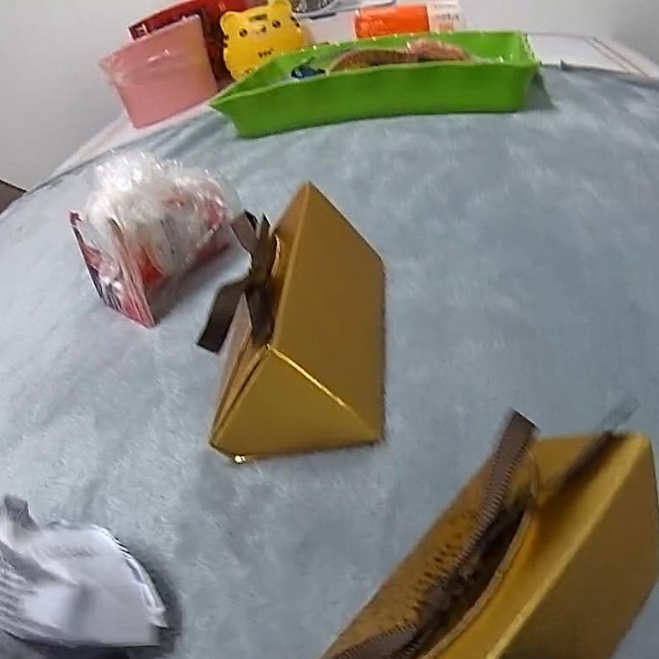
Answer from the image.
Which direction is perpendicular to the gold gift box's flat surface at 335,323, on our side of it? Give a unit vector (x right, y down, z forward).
x=0.75, y=-0.45, z=-0.48
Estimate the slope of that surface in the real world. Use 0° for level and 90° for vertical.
63°
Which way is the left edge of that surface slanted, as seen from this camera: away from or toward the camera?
toward the camera
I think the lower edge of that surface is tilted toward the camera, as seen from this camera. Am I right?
yes
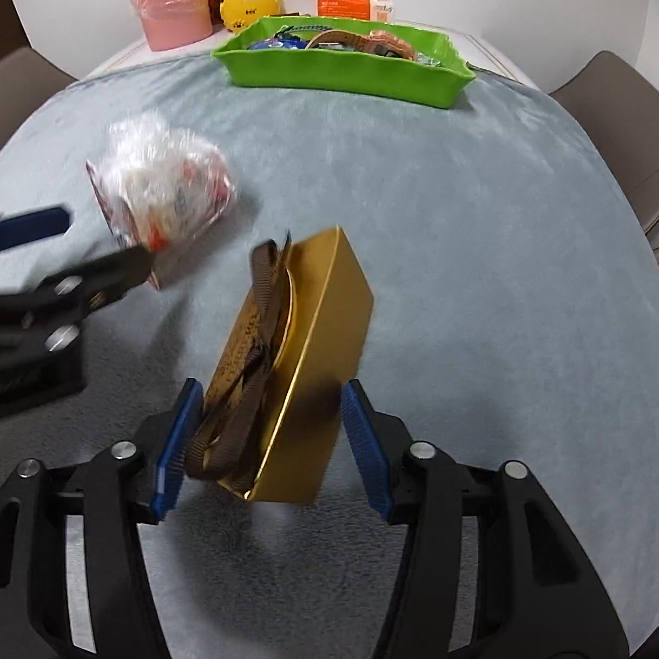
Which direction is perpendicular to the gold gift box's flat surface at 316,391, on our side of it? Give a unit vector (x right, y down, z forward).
x=0.90, y=0.09, z=-0.43
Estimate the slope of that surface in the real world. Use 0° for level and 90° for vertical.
66°
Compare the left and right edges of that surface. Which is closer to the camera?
the left edge
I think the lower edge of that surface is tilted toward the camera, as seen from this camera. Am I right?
no
